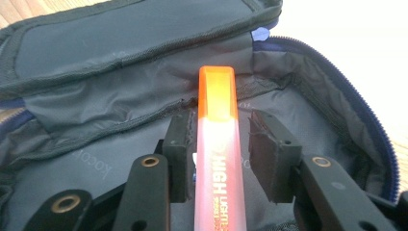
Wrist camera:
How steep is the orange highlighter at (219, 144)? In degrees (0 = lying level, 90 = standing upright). 1 degree
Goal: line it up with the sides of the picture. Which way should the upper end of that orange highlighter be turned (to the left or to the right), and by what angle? Turn it right by 2 degrees
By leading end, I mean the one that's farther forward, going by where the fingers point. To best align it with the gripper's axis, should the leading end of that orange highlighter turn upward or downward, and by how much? Turn it down by 45 degrees
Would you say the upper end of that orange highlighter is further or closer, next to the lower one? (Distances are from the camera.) Further
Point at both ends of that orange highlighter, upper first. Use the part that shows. (216, 66) and (222, 230)
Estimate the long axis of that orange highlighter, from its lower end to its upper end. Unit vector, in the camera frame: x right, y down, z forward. (0.00, -0.89, 0.45)
